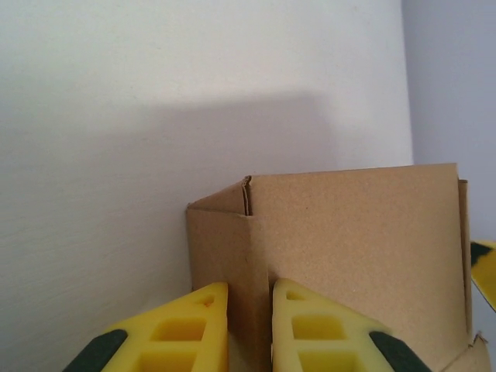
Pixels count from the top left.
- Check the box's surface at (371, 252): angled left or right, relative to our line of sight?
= Right
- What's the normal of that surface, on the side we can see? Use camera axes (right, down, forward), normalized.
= x=0.61, y=-0.05, z=-0.79
